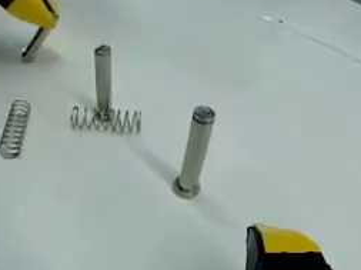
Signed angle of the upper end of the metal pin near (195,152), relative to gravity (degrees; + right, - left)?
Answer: -1
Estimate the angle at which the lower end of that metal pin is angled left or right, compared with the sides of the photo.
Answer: 13 degrees left
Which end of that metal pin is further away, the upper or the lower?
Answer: the lower end
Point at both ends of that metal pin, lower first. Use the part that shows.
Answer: (183,197) and (205,106)
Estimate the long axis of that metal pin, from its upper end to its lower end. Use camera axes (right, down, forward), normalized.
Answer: (-0.12, 0.74, 0.66)
